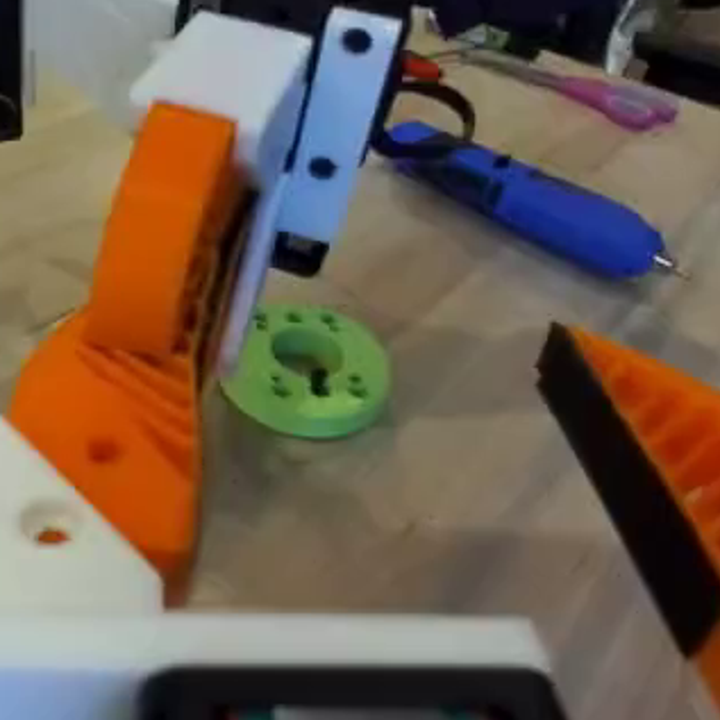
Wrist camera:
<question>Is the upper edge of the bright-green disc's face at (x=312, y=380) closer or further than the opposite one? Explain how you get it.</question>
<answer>Normal (right, down, forward): x=0.26, y=-0.74, z=-0.62
Result: Further</answer>
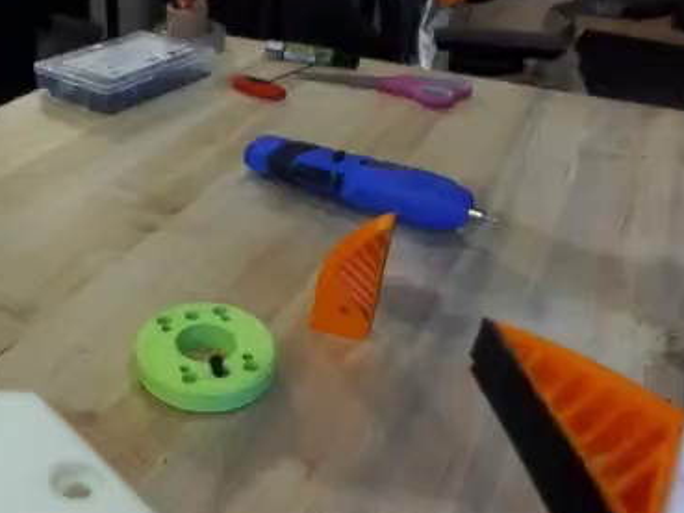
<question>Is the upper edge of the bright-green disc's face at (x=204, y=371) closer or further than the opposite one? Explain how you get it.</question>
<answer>Normal (right, down, forward): x=0.13, y=-0.84, z=-0.53
Result: Further</answer>
